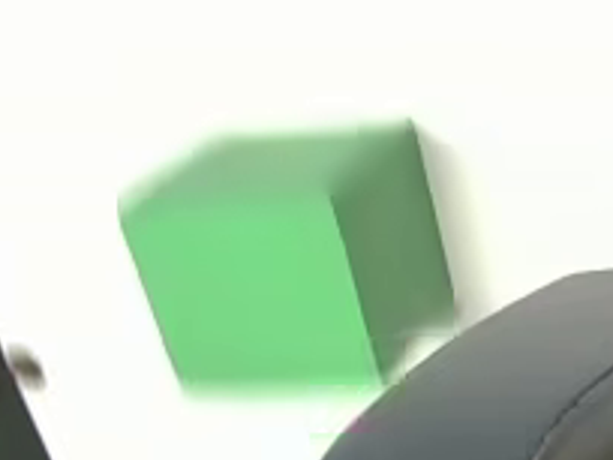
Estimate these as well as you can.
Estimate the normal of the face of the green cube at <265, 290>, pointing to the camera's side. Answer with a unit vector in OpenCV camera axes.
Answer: x=-0.39, y=0.37, z=-0.84
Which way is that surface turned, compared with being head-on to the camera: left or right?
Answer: Left.
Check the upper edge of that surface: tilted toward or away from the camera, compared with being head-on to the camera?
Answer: Toward the camera.
